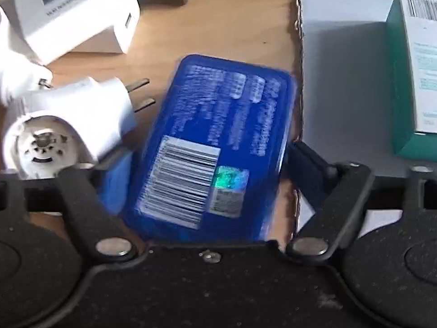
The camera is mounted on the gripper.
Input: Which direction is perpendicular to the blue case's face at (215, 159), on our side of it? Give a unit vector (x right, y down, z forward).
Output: (-0.08, -0.30, -0.95)
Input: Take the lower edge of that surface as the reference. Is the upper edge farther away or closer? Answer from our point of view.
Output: Farther away.
